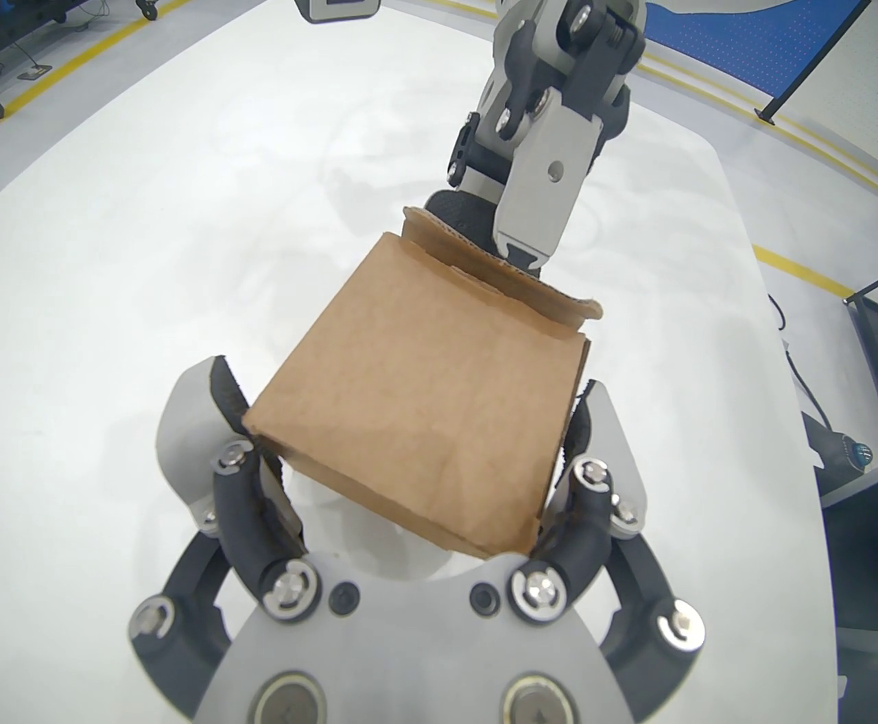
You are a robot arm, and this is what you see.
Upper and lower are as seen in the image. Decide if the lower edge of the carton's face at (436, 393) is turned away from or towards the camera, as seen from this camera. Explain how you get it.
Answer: Normal (right, down, forward): [0.24, -0.46, -0.85]
Result: towards the camera
